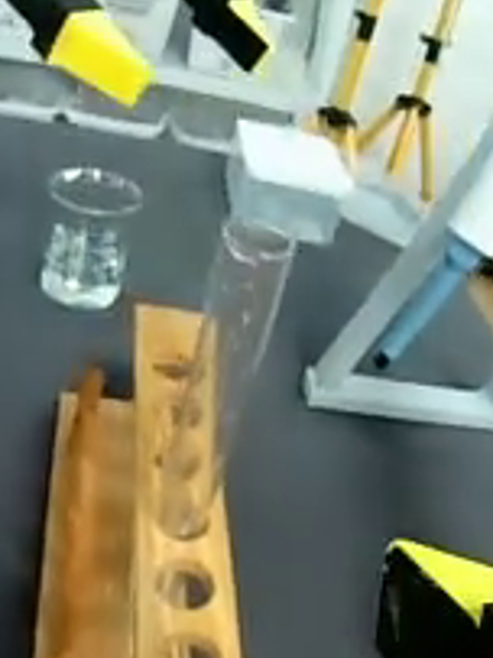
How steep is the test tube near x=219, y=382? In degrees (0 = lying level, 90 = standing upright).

87°.

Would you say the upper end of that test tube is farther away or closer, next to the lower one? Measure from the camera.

Closer.

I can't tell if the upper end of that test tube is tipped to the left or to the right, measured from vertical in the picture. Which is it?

Right.

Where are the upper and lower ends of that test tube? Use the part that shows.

x=260, y=224 and x=175, y=539

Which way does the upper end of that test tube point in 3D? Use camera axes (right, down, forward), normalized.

(0.22, -0.79, -0.58)

